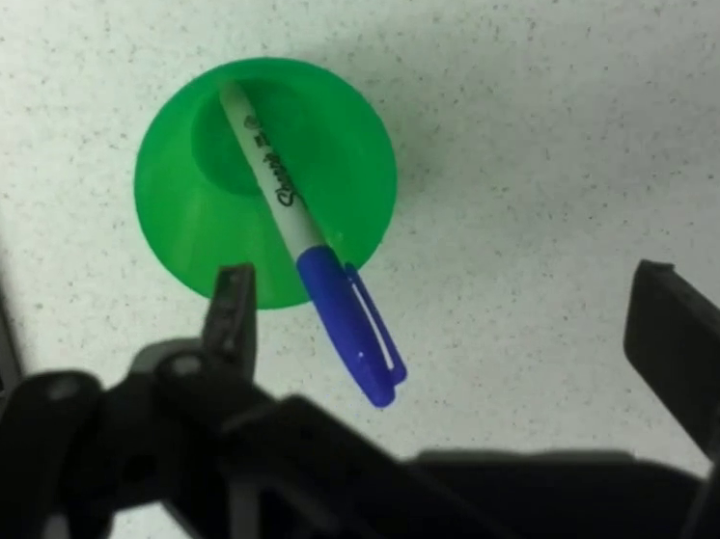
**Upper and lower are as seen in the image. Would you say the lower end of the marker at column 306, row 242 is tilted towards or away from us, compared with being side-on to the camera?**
Towards

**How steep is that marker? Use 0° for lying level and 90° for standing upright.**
56 degrees

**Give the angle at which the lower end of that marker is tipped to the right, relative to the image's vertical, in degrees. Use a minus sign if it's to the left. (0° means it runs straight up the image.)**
28

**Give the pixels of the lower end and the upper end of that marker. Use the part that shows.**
column 392, row 402 and column 223, row 85

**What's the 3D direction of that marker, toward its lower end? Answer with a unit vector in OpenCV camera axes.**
(0.43, 0.75, -0.51)

